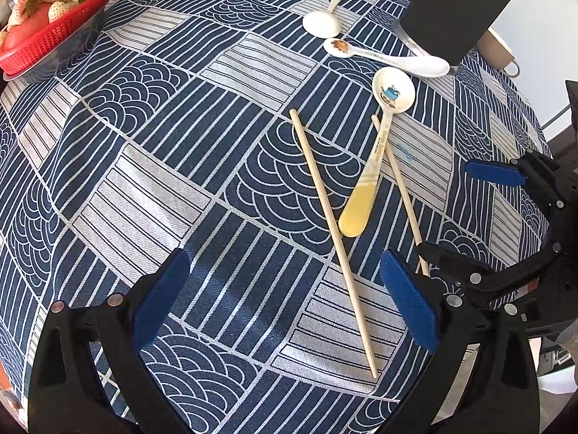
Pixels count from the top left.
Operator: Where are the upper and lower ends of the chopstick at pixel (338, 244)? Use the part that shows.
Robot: (291, 109) and (375, 378)
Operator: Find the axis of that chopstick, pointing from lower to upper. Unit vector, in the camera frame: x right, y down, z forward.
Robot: [-0.28, -0.95, 0.15]
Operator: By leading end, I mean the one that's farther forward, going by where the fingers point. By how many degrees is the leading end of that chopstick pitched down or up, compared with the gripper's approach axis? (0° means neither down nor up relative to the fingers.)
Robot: 57 deg up.
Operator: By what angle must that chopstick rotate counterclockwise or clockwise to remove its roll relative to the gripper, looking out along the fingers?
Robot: Turn it 19 deg clockwise.
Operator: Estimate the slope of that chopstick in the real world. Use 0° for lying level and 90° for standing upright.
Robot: 1 deg.
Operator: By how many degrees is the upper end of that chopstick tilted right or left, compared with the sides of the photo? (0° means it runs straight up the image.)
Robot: 17 deg left.
